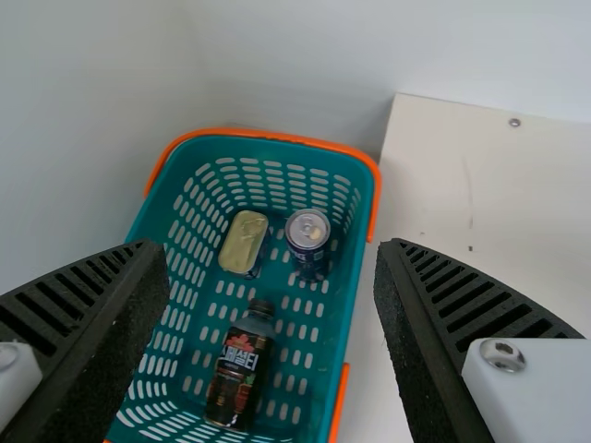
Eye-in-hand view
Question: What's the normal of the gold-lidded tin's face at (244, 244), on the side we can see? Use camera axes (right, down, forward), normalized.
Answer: x=-0.06, y=-0.43, z=-0.90

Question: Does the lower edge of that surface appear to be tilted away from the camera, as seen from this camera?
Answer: no

